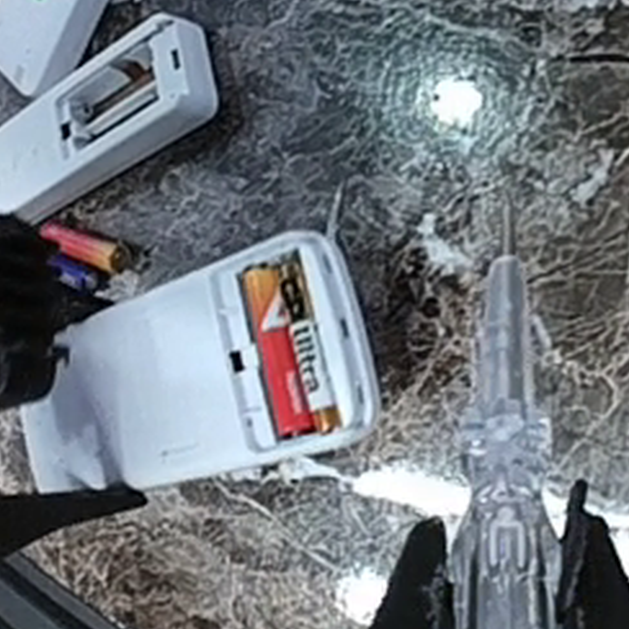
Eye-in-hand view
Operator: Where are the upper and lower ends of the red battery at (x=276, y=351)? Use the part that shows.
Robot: (x=256, y=267) and (x=298, y=434)
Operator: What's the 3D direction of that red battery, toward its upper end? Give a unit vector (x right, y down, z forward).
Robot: [-0.24, -0.95, 0.20]
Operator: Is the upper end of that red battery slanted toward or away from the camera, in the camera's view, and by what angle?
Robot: Away from the camera by 10°.
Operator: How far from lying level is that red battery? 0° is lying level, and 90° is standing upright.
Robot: 3°.
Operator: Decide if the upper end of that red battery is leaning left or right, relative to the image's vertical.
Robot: Left.
